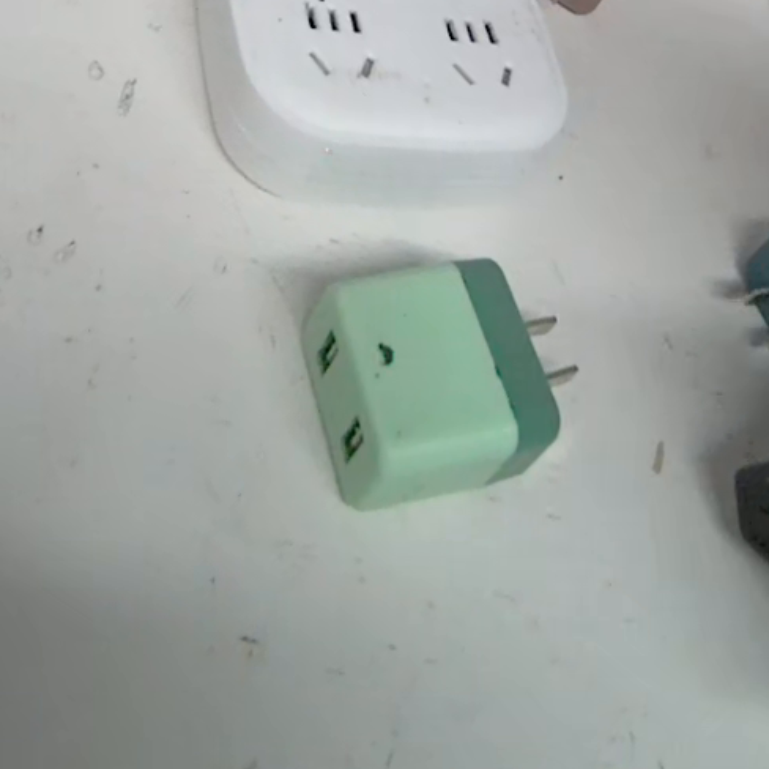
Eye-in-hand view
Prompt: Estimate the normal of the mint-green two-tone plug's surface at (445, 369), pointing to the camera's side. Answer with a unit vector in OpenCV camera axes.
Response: [0.32, -0.40, -0.86]

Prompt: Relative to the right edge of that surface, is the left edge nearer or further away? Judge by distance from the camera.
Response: nearer

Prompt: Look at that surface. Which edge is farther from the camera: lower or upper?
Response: the upper edge

